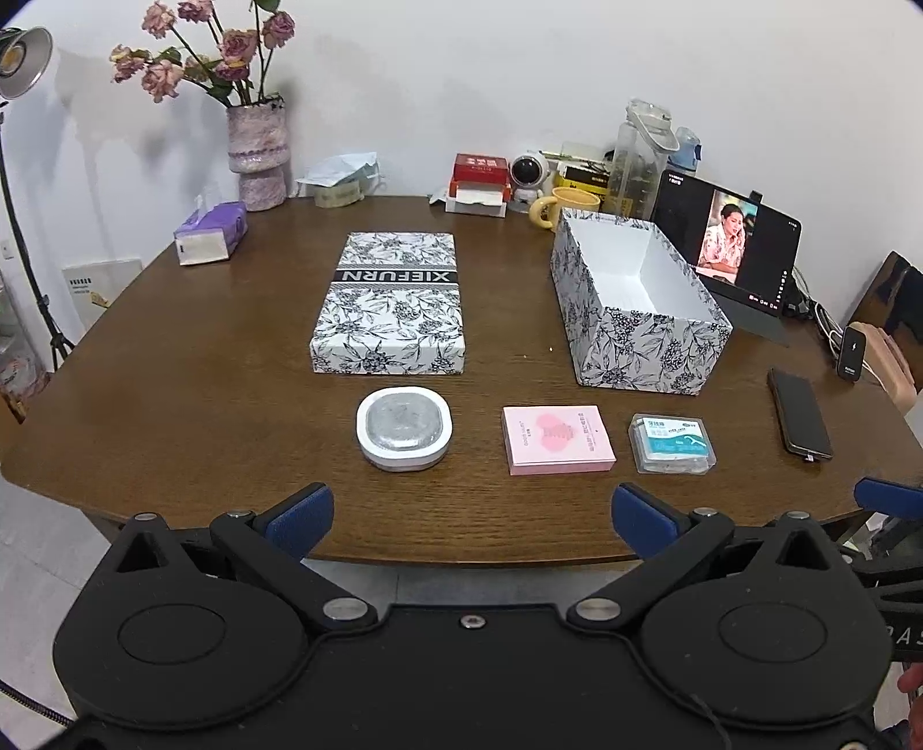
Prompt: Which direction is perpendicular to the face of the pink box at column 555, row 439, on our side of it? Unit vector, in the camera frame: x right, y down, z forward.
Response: x=0.06, y=-0.73, z=-0.68

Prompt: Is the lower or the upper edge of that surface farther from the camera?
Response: Upper.

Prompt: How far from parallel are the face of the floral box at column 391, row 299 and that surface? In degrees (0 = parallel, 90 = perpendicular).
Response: 1 deg.

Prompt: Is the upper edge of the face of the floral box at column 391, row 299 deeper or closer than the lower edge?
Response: Deeper.

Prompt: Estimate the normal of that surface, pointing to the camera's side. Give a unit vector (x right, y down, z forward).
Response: x=0.07, y=-0.74, z=-0.67

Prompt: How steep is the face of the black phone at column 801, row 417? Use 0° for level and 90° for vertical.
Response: 4 deg.

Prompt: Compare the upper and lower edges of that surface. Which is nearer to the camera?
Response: Lower.

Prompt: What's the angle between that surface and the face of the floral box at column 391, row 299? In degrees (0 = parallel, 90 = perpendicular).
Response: 4 deg.

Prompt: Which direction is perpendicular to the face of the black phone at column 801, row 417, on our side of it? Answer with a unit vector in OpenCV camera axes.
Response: x=0.02, y=-0.77, z=-0.64

